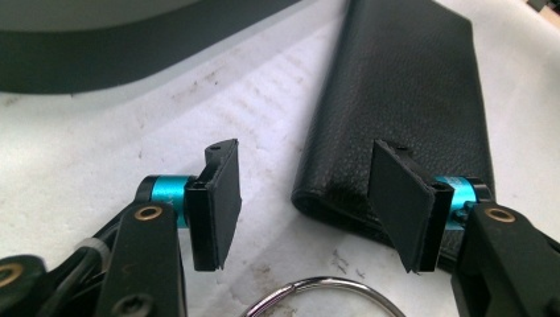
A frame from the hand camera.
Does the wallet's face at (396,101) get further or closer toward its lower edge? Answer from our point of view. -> Closer
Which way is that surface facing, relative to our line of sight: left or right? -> Right
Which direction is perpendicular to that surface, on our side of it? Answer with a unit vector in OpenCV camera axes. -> x=0.30, y=-0.43, z=-0.85
